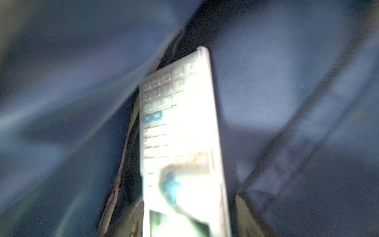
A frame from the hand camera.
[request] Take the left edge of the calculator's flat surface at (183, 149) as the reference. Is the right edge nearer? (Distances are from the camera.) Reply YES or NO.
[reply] YES
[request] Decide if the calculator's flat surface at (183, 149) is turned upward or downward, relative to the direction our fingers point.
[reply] Up.
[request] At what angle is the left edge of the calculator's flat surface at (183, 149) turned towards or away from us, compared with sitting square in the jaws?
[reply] 28° away.
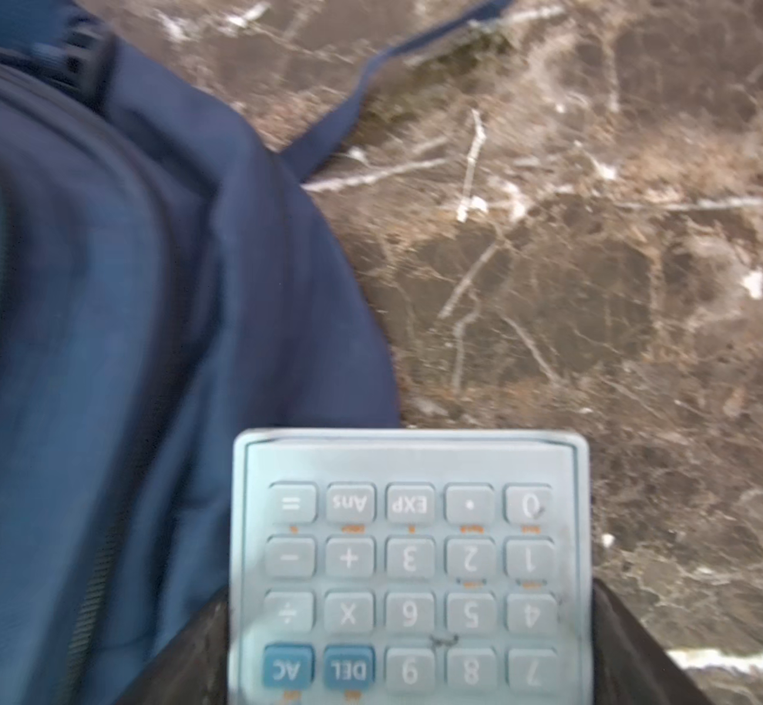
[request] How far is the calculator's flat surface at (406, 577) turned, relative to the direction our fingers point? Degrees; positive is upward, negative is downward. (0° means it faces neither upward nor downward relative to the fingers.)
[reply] 36
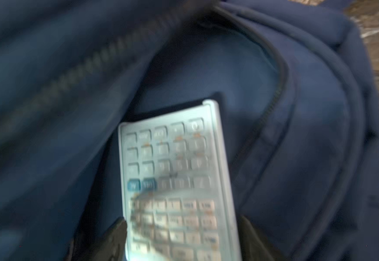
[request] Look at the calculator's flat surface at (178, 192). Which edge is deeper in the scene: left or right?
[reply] Left.
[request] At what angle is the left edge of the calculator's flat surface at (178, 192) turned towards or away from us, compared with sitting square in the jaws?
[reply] 20° away.
